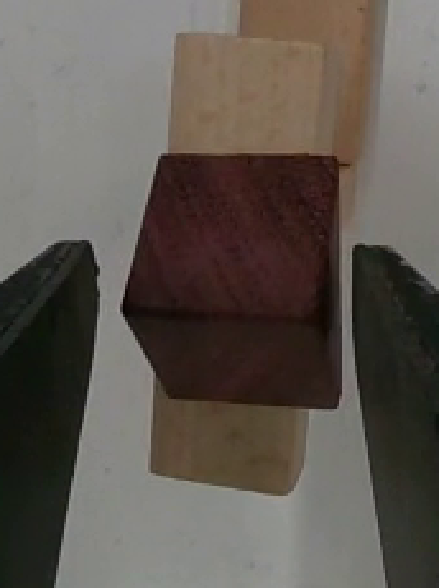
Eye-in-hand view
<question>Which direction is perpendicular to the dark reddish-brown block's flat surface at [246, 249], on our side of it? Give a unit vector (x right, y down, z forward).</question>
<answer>(-0.13, -0.39, -0.91)</answer>
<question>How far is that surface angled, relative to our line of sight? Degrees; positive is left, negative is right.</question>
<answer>7</answer>
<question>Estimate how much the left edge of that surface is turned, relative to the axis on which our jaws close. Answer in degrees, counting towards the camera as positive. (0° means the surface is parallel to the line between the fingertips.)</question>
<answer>-5</answer>
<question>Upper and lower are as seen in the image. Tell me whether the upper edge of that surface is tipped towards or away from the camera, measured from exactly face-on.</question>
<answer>away</answer>
